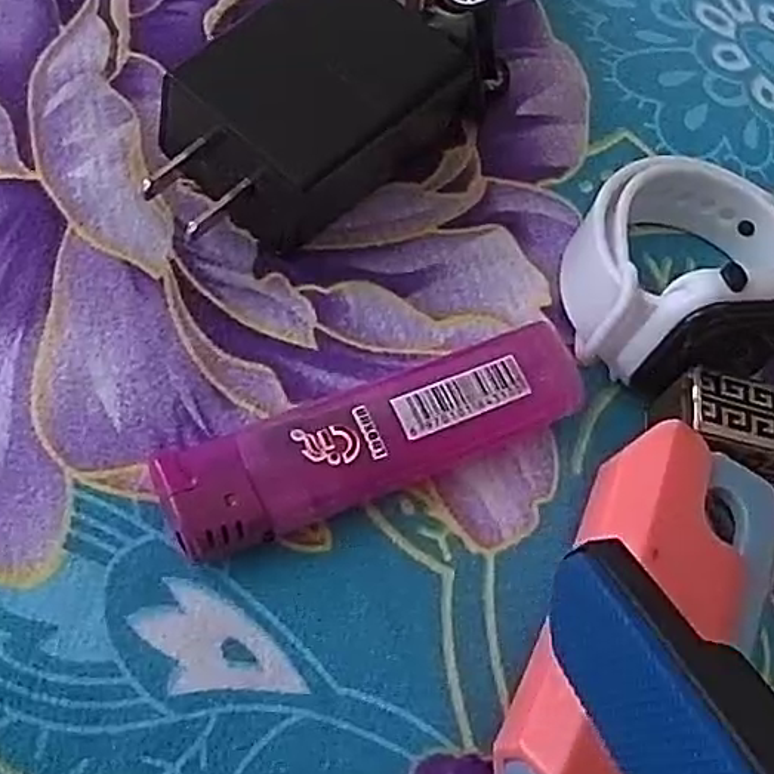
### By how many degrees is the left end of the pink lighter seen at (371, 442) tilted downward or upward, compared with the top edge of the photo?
22° downward

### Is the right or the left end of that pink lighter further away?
the right end

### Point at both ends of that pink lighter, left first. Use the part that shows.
(166, 520) and (571, 355)

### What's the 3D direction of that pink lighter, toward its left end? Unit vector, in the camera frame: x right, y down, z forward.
x=-0.86, y=0.33, z=-0.39

